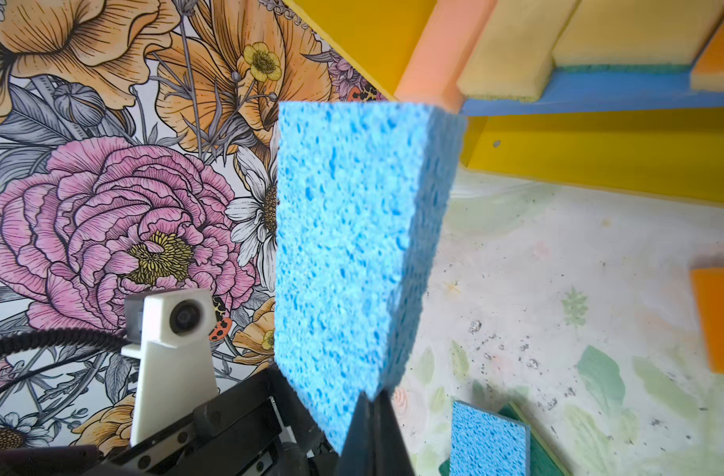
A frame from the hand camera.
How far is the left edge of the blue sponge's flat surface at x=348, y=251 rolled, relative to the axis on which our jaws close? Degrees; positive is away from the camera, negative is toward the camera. 47
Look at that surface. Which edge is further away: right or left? Left
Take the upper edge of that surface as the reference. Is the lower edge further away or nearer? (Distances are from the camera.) Further away
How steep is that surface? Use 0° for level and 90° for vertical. 23°
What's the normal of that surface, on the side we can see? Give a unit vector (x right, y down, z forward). x=-0.75, y=0.11, z=-0.66
